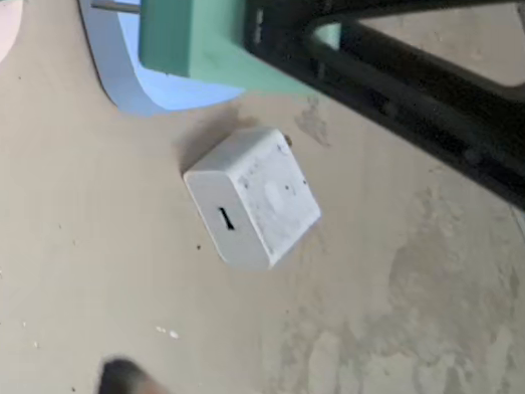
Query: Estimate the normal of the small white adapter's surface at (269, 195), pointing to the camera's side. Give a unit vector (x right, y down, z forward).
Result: [0.79, -0.07, -0.60]
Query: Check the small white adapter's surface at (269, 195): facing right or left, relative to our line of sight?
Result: Right
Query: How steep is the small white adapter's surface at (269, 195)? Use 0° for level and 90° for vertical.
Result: 1°
